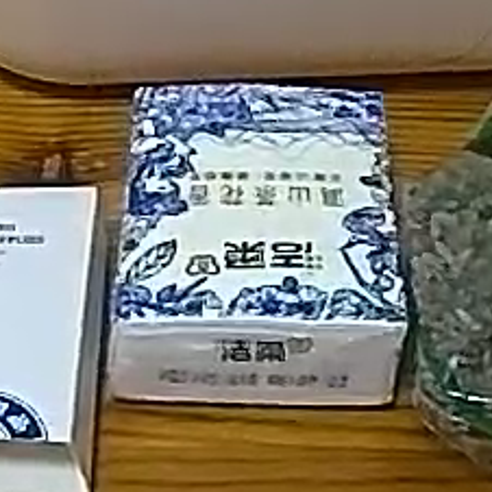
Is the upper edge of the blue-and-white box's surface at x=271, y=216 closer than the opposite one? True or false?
false
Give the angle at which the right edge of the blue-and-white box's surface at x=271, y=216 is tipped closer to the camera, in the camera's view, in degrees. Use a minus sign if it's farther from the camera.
-1
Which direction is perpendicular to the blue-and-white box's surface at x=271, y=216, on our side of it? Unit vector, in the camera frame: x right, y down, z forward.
x=0.00, y=-0.74, z=-0.67
